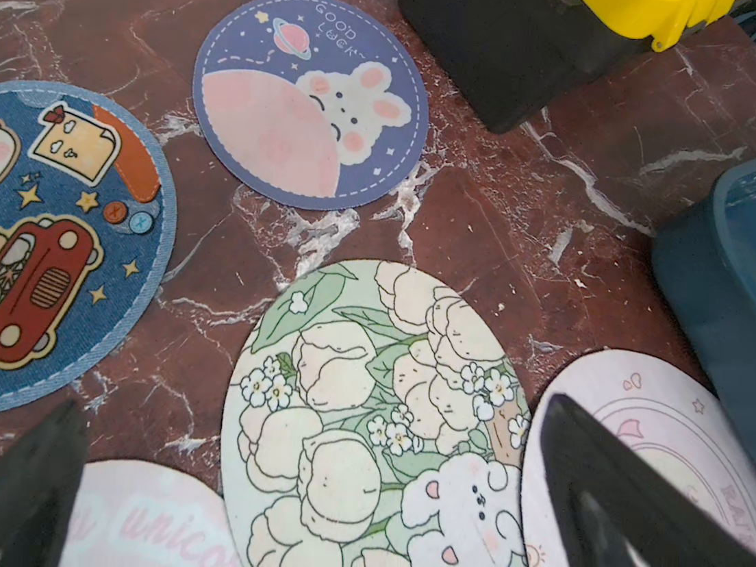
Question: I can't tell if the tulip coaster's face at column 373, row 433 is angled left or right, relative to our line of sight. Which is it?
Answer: Right

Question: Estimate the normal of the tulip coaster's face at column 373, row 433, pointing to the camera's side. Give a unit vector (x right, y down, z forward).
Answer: (0.32, -0.22, -0.92)

